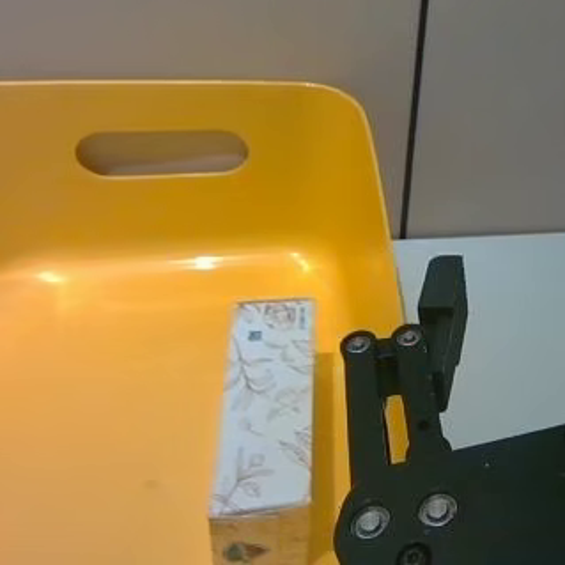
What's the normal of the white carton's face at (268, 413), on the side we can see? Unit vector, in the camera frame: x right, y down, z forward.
(-0.04, -0.66, -0.75)
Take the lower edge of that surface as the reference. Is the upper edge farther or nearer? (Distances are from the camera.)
Farther.
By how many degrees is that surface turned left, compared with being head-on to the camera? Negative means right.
5
